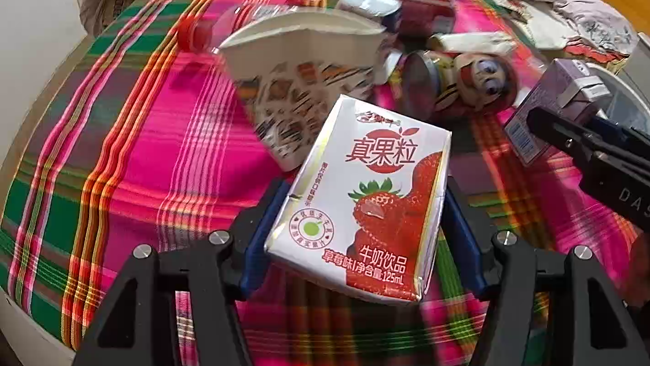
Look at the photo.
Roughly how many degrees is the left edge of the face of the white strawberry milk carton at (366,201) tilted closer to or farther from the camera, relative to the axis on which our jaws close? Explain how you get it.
Normal (right, down, forward): x=0.00, y=-0.43, z=-0.91
Line between the fingertips: x=0.99, y=0.02, z=-0.11
Result: 5 degrees closer
